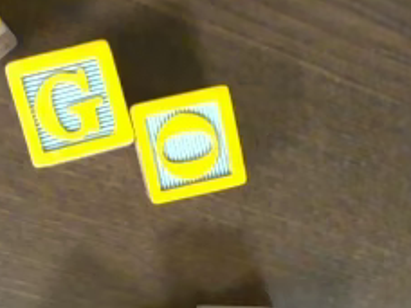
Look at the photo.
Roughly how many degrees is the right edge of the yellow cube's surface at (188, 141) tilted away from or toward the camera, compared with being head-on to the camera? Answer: 6° away
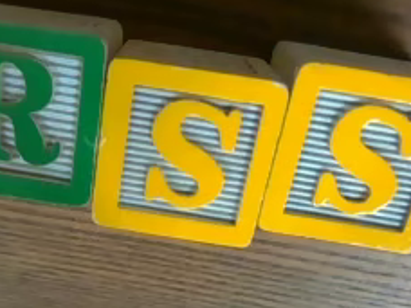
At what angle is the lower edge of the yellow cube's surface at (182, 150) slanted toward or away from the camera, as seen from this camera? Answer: 16° away
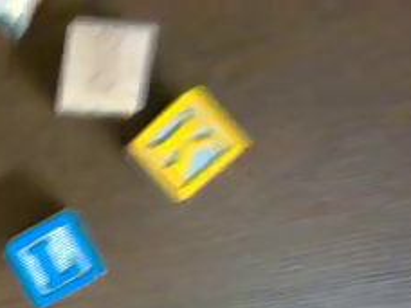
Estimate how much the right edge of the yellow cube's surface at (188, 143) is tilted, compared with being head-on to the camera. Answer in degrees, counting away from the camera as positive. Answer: 11
